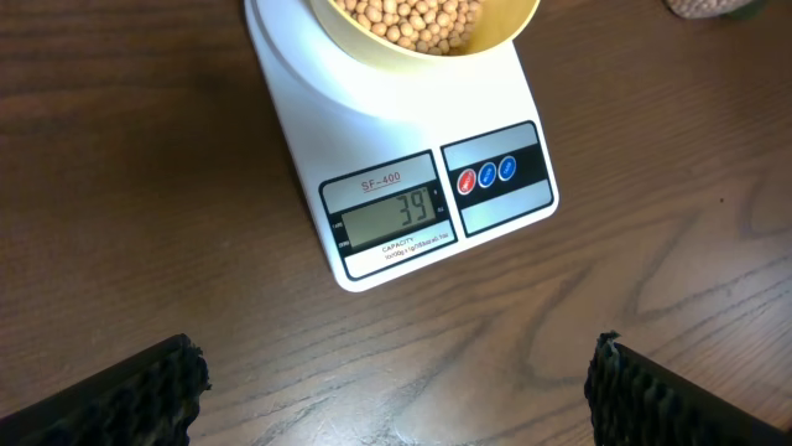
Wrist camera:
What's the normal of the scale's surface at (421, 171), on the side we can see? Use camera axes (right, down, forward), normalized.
[0.30, -0.01, -0.95]
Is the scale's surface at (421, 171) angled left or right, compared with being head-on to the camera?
Right.
